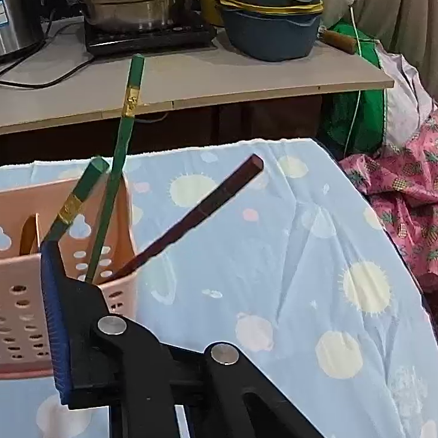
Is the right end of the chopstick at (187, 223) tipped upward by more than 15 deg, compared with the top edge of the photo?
yes
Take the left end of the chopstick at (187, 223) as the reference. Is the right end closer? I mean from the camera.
yes
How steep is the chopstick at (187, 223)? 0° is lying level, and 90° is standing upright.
57 deg
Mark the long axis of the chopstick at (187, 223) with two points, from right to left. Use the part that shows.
(261, 159) and (107, 283)
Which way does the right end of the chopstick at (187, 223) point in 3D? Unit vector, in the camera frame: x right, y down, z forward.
x=0.64, y=-0.47, z=-0.61
